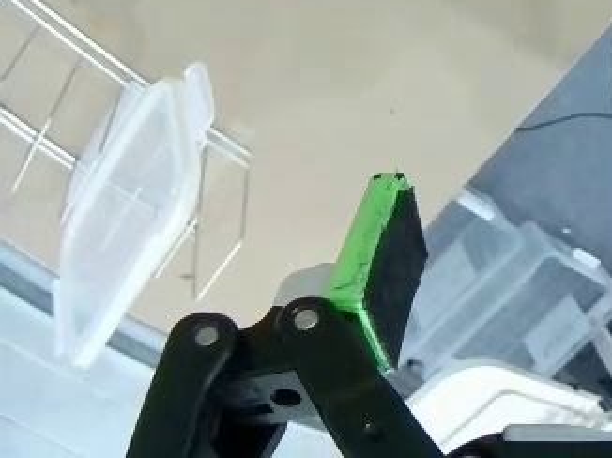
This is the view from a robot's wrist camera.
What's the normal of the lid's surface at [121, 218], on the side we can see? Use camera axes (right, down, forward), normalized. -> x=-0.79, y=-0.29, z=-0.54
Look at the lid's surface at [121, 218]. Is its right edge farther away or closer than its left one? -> closer
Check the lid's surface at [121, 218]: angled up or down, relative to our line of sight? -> up
